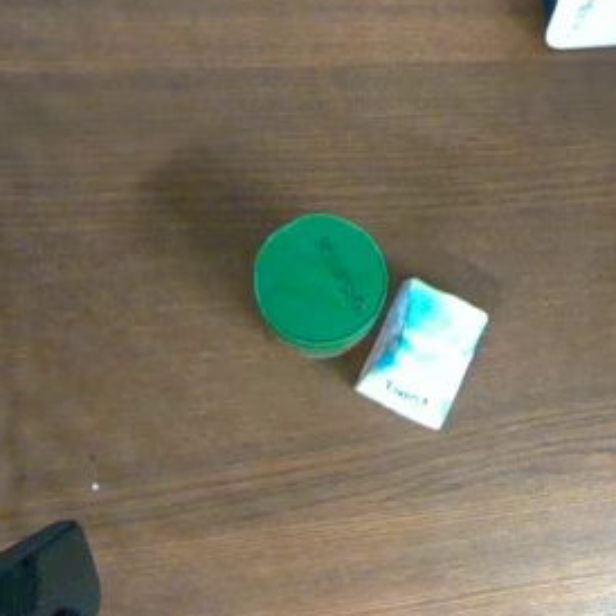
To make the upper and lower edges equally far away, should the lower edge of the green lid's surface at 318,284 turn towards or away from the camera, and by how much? turn it 10 degrees away from the camera
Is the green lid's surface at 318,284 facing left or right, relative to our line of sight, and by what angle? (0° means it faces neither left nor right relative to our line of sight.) 2 degrees right
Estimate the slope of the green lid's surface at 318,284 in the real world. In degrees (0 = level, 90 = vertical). 1 degree
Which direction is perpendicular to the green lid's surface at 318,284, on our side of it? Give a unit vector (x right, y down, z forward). [0.02, -0.14, -0.99]
